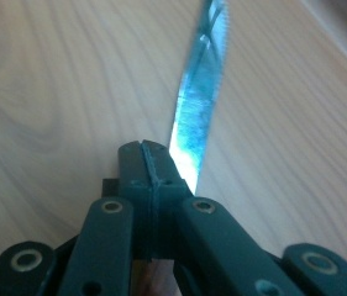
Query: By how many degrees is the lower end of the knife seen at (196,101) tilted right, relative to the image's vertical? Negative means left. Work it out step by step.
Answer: Ends: lower (178,189); upper (217,0)
Result: -12
